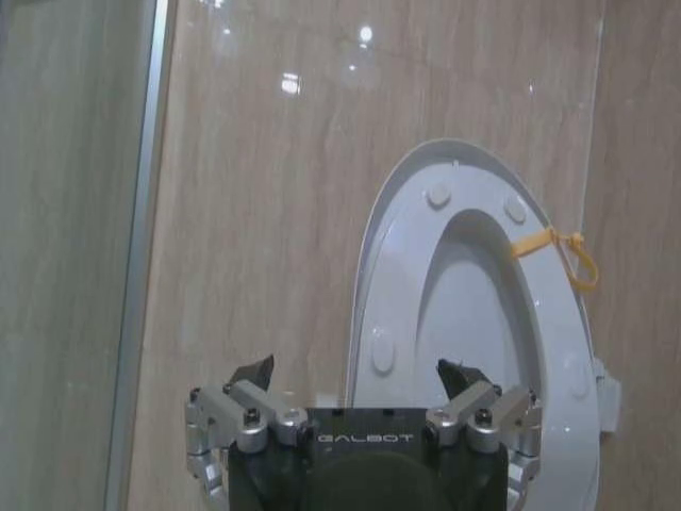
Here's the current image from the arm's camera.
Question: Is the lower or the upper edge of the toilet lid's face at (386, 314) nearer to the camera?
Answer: lower

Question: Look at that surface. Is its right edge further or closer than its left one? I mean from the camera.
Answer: further

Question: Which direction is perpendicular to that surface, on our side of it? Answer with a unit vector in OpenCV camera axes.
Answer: (0.14, -0.34, -0.93)

